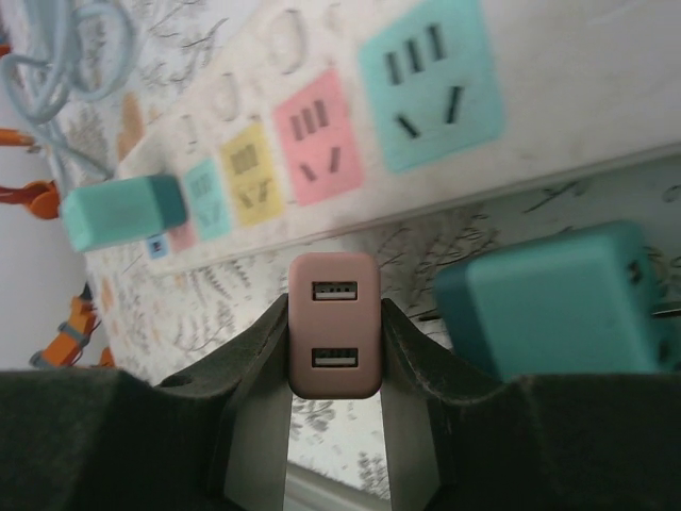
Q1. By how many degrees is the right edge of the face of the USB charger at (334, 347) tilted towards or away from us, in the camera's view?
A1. towards us by 1°

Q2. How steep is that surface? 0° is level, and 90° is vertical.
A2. 50°

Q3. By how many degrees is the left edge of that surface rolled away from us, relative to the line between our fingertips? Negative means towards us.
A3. 0

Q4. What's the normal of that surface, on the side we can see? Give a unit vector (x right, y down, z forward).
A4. [0.00, -0.02, -1.00]

